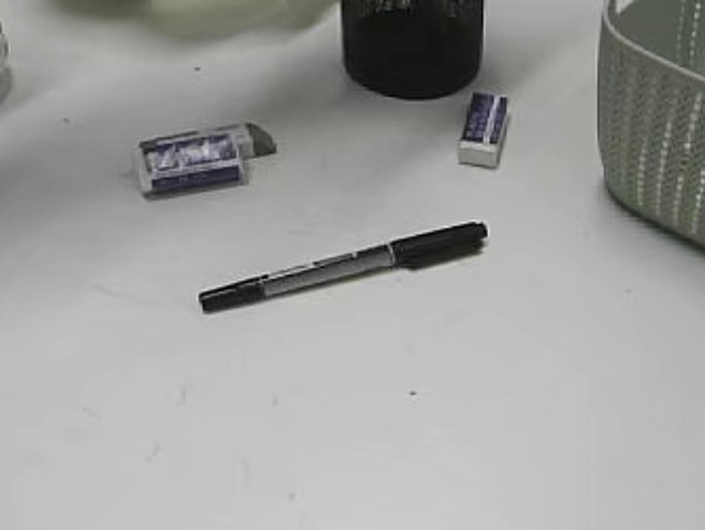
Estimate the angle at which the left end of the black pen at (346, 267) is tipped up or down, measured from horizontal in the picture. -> 14° down
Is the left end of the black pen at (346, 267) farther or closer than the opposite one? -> closer
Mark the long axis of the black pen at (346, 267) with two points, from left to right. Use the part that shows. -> (200, 302) and (487, 233)
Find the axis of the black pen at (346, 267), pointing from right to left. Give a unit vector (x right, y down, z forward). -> (-0.95, 0.24, -0.18)
